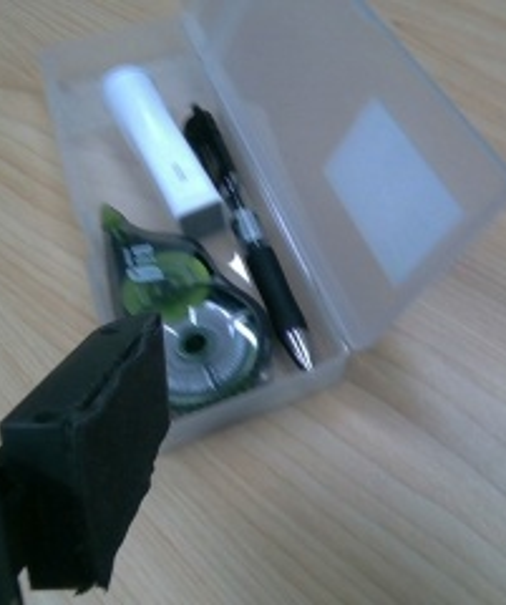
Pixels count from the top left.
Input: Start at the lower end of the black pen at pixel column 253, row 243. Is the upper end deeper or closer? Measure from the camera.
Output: Deeper.
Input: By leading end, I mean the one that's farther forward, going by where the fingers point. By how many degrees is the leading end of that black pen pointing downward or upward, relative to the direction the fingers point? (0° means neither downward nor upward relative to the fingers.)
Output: 38° up.
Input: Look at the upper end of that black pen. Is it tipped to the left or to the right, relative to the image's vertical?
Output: Left.
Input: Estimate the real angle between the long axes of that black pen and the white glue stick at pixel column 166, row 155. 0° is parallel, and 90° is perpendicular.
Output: 10°.
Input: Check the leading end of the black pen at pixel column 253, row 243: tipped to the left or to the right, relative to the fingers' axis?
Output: Left.
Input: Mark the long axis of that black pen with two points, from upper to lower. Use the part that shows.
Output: column 193, row 107 and column 309, row 369
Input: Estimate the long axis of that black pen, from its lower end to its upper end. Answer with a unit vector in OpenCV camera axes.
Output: [-0.31, -0.77, 0.56]
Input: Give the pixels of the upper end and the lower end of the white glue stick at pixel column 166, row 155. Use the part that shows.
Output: column 112, row 70 and column 214, row 231
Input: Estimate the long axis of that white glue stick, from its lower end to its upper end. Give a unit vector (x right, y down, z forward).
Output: [-0.46, -0.74, 0.49]
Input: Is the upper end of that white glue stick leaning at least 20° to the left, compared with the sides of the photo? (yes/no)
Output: Yes.
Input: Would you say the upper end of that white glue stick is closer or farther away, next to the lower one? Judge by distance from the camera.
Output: Farther away.
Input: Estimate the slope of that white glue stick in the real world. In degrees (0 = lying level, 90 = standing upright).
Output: 2°.
